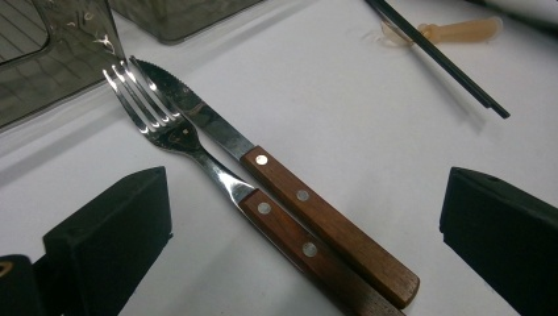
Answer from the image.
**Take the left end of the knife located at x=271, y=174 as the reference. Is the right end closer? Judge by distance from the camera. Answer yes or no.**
Yes.

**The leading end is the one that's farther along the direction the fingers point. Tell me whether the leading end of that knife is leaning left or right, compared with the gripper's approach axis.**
Left.

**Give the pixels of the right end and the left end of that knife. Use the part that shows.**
x=413, y=297 and x=133, y=54

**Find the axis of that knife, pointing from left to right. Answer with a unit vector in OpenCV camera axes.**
x=0.72, y=0.59, z=-0.37

